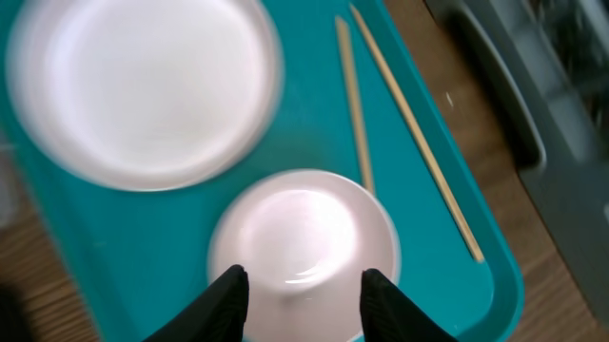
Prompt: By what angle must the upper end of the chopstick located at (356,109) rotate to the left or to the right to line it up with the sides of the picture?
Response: Turn it right by 9 deg.

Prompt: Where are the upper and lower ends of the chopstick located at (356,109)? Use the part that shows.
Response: (340,15) and (370,194)

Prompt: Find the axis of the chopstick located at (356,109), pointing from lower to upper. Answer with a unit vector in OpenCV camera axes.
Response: (-0.15, -0.99, 0.06)

